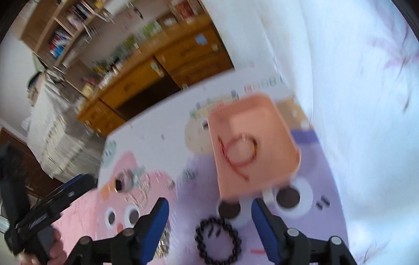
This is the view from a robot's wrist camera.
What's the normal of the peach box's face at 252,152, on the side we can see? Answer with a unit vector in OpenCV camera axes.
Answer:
(-0.40, -0.51, -0.76)
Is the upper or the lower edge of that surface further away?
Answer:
upper
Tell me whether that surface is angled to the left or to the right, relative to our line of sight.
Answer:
left
